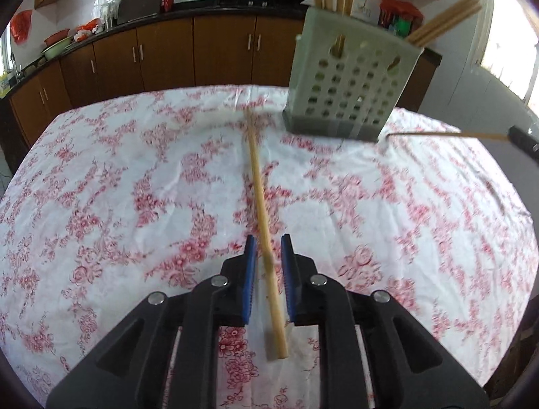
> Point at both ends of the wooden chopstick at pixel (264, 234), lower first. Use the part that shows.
(283, 358) and (248, 109)
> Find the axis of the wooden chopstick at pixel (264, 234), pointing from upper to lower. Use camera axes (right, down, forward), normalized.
x=0.14, y=0.81, z=-0.57
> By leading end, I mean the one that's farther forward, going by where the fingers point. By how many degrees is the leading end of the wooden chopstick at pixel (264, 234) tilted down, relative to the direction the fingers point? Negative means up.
-36
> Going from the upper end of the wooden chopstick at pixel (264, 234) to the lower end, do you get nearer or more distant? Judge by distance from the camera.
Nearer
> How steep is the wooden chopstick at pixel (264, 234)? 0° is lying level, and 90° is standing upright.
0 degrees
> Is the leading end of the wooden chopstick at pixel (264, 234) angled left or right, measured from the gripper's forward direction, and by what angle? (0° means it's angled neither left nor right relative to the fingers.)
Left by 9 degrees
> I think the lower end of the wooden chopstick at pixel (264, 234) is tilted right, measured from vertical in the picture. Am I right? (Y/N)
Y
